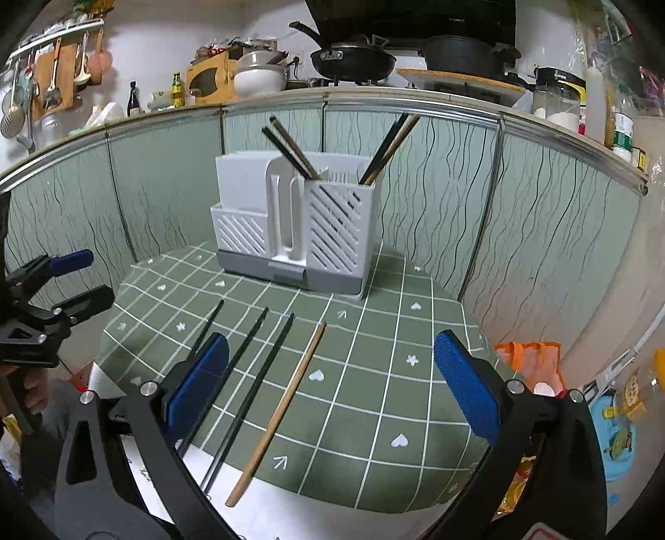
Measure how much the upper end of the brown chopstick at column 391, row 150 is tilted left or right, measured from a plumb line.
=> Right by 27 deg
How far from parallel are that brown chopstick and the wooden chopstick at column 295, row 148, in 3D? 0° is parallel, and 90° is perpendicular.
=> 54 deg
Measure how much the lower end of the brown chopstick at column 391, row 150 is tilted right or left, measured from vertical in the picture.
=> Left by 35 deg
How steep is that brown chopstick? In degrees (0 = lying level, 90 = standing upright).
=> 61 deg
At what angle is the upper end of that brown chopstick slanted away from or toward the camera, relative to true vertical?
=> Toward by 13 deg
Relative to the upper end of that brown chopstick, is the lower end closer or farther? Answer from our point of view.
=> Farther
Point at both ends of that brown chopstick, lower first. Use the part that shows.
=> column 366, row 187 and column 417, row 114
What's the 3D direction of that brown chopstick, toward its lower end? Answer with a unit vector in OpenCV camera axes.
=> x=-0.42, y=0.54, z=0.73
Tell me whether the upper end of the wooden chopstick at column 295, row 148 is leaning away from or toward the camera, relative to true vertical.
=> Toward
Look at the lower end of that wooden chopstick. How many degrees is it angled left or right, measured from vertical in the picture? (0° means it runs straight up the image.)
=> Right by 37 deg
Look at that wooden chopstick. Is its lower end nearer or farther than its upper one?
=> Farther
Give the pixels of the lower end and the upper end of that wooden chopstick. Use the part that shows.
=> column 318, row 180 and column 270, row 116
